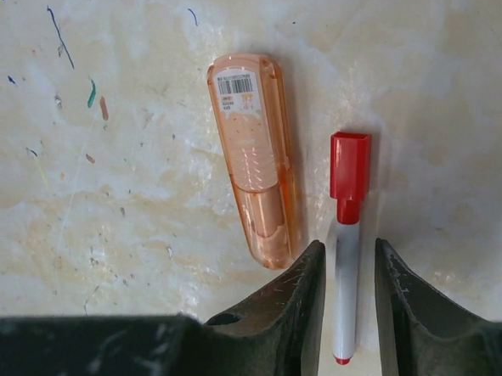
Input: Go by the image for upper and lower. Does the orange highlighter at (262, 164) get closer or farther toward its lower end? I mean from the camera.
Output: farther
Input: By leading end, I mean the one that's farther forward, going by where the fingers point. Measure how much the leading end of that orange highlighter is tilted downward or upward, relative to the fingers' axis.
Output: upward by 61°
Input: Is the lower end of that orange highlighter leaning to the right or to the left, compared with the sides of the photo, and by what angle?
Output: to the right by 10°
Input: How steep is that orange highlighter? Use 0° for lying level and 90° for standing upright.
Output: 2°
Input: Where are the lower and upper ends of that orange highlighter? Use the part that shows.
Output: (280, 269) and (242, 53)
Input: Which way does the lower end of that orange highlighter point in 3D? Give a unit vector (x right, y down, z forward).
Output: [0.17, 0.94, 0.29]
